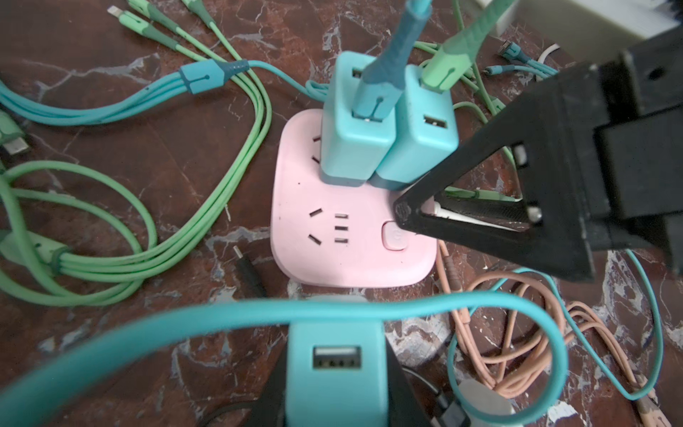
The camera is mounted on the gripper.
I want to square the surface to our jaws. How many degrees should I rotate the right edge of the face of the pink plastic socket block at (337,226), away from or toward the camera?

Turn it 15 degrees toward the camera

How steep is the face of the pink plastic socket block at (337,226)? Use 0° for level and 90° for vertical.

0 degrees

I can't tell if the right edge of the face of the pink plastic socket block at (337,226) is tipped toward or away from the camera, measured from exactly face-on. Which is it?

Away from the camera

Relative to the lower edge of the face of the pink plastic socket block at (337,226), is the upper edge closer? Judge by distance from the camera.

No

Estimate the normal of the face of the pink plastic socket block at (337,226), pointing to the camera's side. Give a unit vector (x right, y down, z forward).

x=0.28, y=-0.27, z=-0.92

